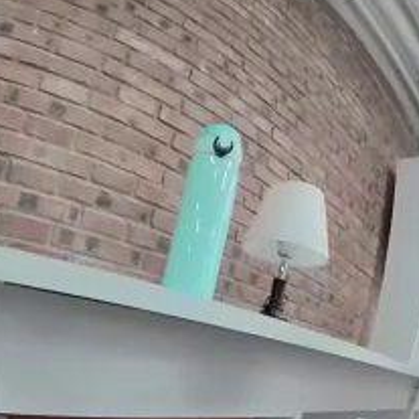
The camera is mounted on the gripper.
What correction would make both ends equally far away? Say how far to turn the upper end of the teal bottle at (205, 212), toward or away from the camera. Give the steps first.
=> Ends: upper (223, 125); lower (188, 293)
Axis, lower to upper (right, down, forward): (0.19, -0.94, 0.29)
Result: turn it toward the camera by 17 degrees
